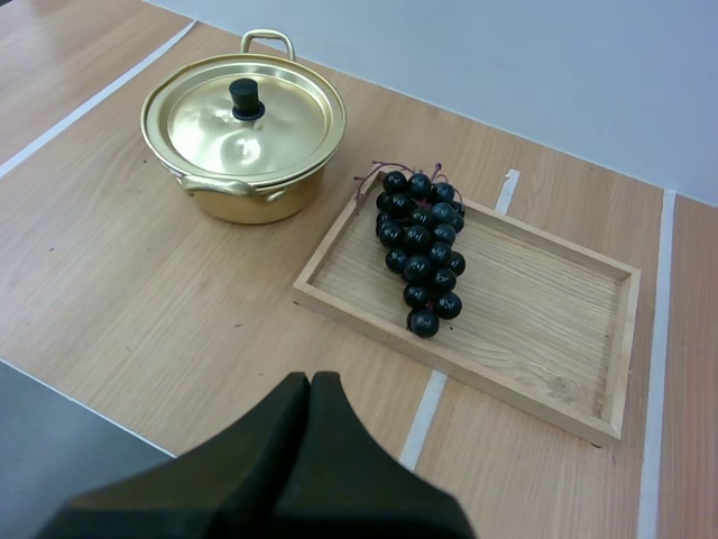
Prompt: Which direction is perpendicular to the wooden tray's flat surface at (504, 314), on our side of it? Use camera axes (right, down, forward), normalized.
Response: x=0.08, y=-0.54, z=-0.84

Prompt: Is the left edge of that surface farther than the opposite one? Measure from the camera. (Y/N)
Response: N

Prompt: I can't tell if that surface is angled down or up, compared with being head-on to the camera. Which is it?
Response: Up.

